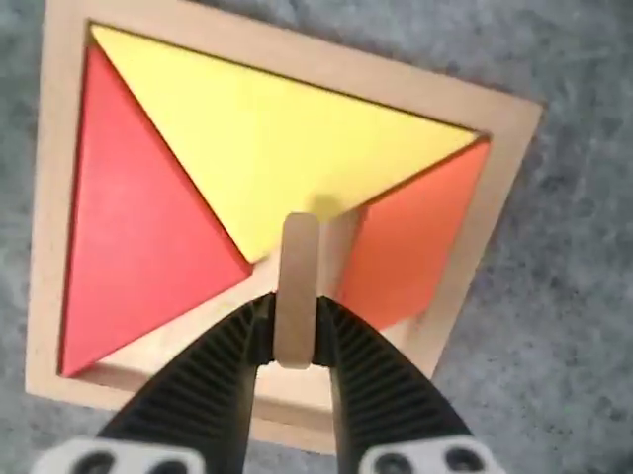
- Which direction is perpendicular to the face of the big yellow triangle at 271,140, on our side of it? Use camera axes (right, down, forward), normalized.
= x=-0.02, y=0.32, z=-0.95
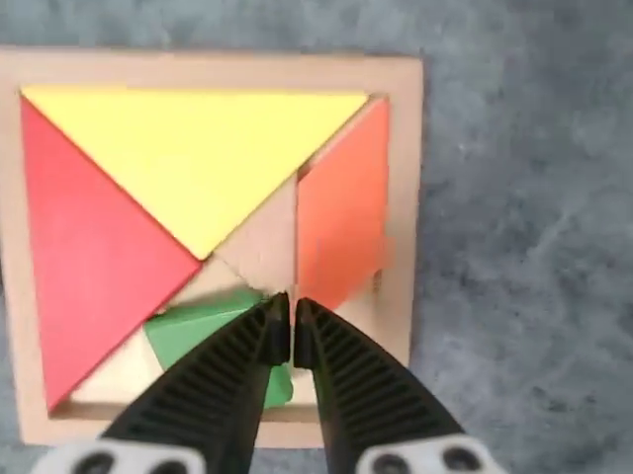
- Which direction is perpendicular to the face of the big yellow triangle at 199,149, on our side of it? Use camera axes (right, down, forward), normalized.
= x=0.01, y=0.13, z=-0.99
